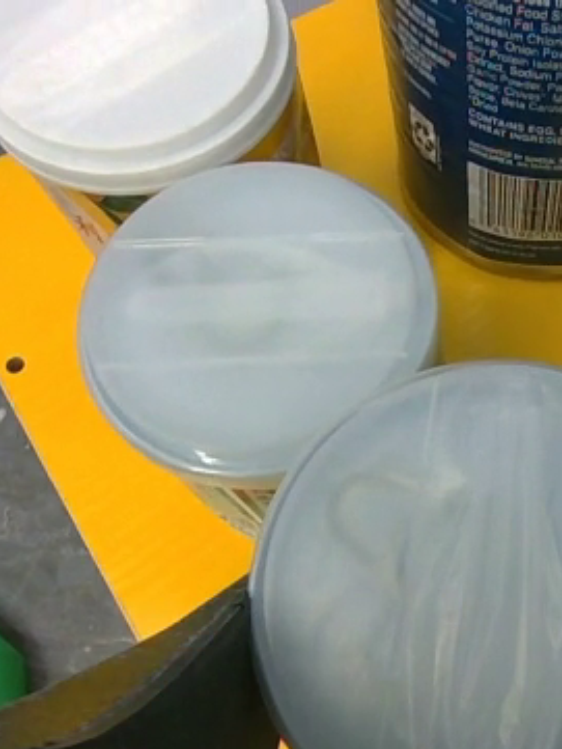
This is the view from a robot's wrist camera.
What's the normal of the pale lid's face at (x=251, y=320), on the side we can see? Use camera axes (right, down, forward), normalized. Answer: [-0.24, -0.41, -0.88]
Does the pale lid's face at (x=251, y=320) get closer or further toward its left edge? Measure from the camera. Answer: Further
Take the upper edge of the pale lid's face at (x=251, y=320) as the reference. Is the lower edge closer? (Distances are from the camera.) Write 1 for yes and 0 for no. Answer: 1
